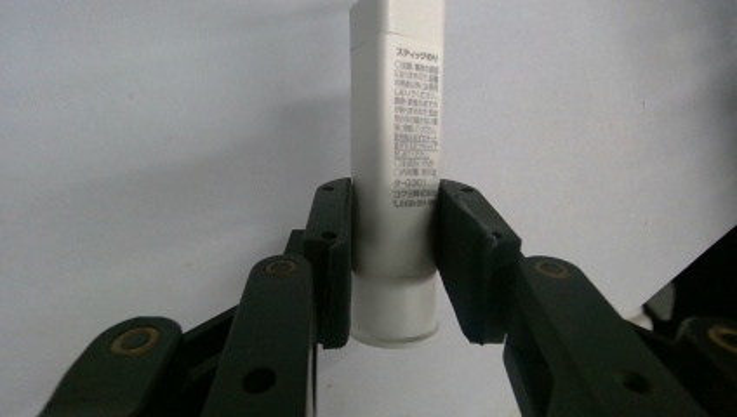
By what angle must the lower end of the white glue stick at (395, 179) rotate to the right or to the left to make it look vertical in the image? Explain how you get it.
Ends: lower (391, 346); upper (398, 0)
Result: Turn it right by 1 deg

